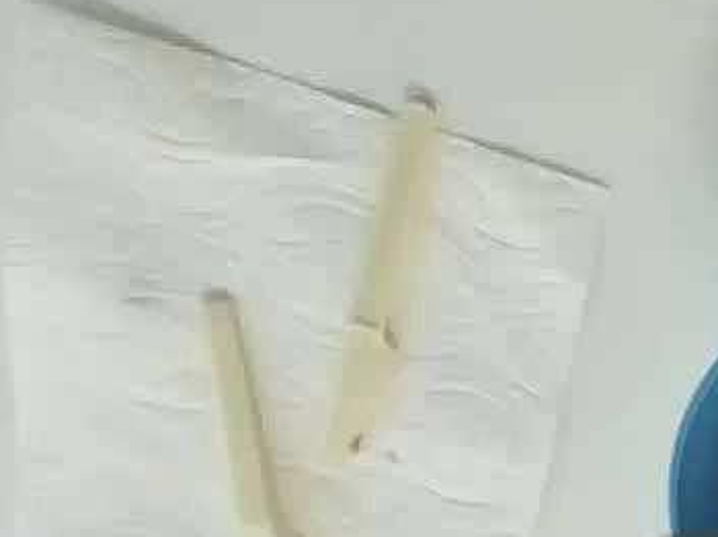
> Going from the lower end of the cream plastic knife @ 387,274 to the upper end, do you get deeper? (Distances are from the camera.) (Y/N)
N
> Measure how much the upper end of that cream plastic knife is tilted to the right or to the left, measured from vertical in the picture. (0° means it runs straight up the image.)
right by 12°
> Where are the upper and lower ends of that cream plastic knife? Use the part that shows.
425,94 and 349,457
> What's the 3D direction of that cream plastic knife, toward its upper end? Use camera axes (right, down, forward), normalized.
[0.15, -0.83, -0.53]
